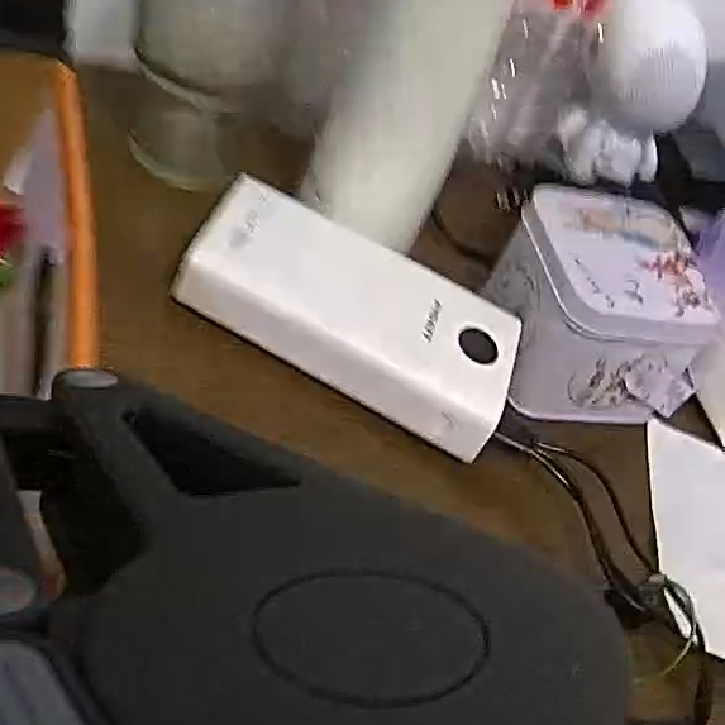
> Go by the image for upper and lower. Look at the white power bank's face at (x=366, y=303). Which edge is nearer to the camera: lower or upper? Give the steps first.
Normal (right, down, forward): (0.38, -0.61, -0.69)
Result: The lower edge.
